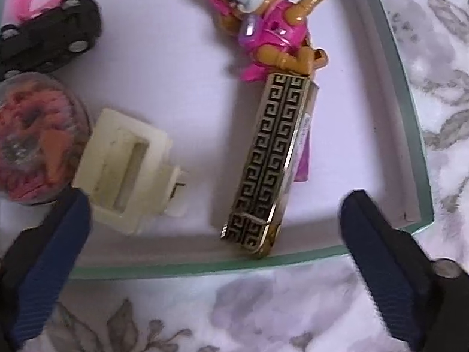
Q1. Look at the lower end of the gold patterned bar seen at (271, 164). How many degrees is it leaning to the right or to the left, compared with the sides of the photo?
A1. To the left by 15°

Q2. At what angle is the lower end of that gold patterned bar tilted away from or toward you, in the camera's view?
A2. 0°

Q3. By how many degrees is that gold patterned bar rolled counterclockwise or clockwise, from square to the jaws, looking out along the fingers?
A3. Clockwise by 17°

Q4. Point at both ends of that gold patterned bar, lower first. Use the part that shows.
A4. (245, 253) and (294, 74)

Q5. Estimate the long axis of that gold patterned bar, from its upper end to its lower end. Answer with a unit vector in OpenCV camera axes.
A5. (-0.27, 0.96, 0.06)

